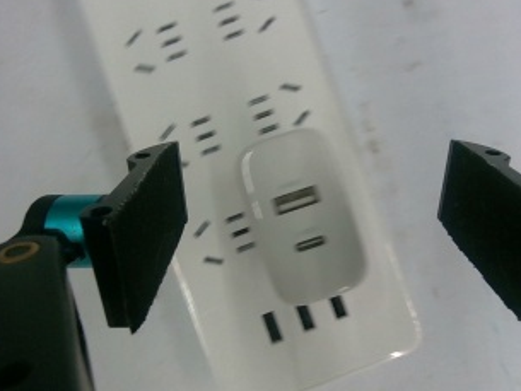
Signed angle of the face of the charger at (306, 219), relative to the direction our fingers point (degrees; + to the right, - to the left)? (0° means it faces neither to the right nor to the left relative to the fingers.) 0
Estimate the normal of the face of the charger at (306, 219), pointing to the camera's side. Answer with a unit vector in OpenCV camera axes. (-0.06, -0.02, -1.00)
